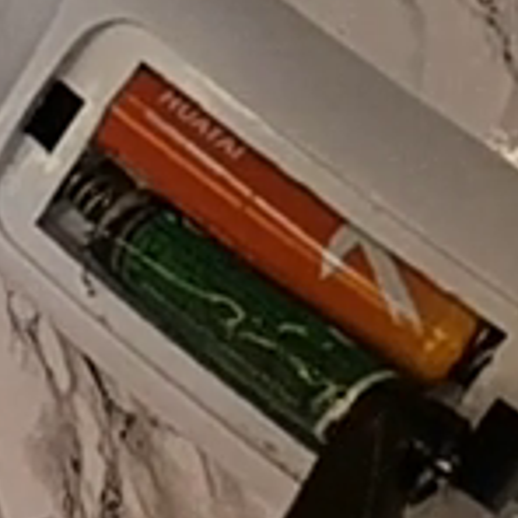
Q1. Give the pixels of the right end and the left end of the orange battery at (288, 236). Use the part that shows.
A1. (473, 361) and (110, 103)

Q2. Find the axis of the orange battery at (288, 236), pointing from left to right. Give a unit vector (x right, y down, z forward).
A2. (0.80, 0.58, -0.18)

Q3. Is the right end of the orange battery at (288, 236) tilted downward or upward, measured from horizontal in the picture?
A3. Downward

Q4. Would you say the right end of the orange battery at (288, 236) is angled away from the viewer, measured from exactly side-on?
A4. No

